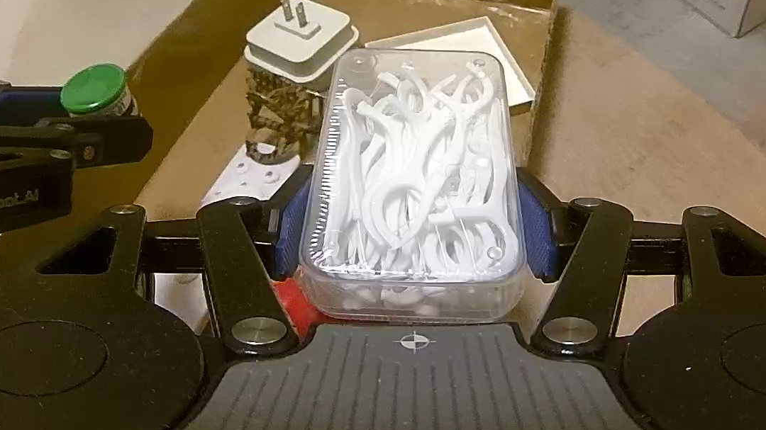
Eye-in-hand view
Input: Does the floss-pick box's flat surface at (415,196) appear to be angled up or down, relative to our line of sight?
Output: up
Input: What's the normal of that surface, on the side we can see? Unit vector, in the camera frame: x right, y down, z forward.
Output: [-0.02, -0.55, -0.83]
